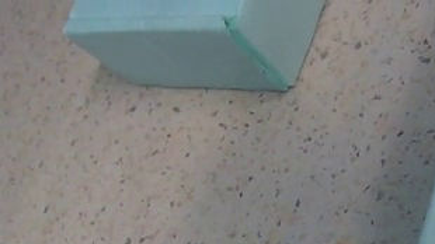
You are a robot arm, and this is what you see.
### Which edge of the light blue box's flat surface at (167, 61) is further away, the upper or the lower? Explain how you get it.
Normal (right, down, forward): x=-0.35, y=0.87, z=-0.34
Result: Lower

